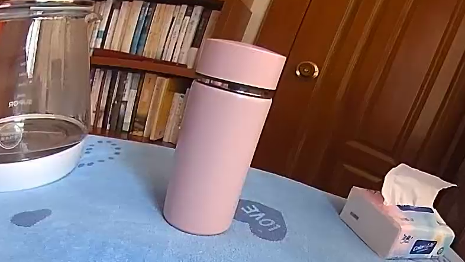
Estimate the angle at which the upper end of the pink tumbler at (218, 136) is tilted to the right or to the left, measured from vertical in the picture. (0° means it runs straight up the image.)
15 deg to the right

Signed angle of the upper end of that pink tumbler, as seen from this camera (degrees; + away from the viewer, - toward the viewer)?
-16

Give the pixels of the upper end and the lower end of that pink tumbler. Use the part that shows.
(246, 41) and (195, 235)

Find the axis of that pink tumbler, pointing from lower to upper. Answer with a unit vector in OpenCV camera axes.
(0.24, -0.94, -0.24)

